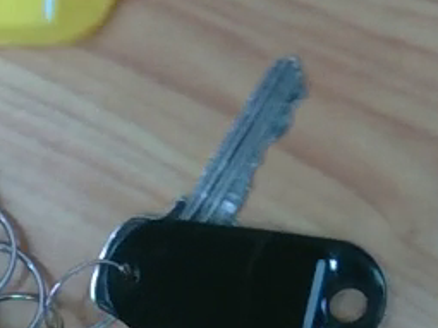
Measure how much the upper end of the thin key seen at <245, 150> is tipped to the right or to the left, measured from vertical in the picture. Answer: To the right by 31°
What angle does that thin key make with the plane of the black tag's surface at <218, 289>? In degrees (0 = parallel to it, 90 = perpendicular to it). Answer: 2°
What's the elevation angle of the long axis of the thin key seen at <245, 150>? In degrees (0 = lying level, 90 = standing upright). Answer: 1°
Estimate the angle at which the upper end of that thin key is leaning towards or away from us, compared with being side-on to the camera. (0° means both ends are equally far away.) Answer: Away from us by 3°
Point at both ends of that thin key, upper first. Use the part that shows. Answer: <299, 59> and <197, 232>
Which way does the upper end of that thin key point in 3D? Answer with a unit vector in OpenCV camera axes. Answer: (0.49, -0.87, 0.03)
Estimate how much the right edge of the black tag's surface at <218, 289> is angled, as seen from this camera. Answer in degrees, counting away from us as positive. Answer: -3
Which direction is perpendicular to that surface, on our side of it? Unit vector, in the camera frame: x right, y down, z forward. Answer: (-0.06, -0.03, -1.00)
